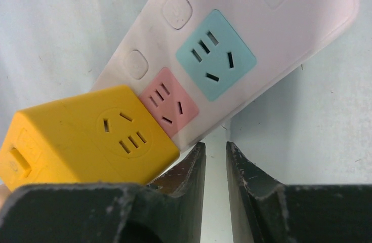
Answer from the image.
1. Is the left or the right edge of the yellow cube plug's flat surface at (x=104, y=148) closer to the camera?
left
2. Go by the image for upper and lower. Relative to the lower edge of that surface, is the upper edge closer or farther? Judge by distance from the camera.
farther
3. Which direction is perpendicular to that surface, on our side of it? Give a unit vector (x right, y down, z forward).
(0.61, -0.49, -0.62)
